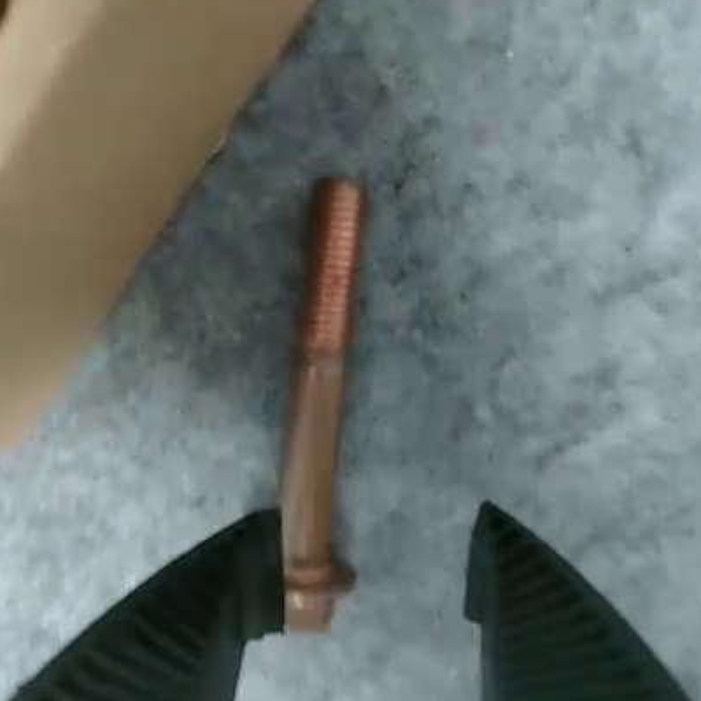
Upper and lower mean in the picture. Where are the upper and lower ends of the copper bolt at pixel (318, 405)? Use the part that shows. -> (338, 179) and (299, 631)
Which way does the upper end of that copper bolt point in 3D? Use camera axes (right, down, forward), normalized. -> [0.09, -0.99, -0.08]
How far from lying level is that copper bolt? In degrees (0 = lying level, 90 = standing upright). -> 4 deg
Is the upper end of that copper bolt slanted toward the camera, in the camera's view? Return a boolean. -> True
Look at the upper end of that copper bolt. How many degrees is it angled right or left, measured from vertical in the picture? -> Right by 5 deg
